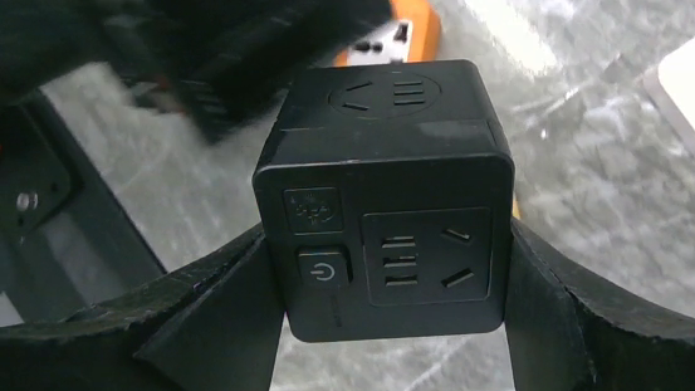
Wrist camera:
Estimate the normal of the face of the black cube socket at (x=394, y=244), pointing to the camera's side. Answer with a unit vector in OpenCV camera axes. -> x=-0.09, y=0.55, z=-0.83
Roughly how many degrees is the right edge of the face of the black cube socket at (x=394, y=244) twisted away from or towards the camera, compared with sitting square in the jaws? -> away by 2°
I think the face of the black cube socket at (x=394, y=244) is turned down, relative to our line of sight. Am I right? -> yes
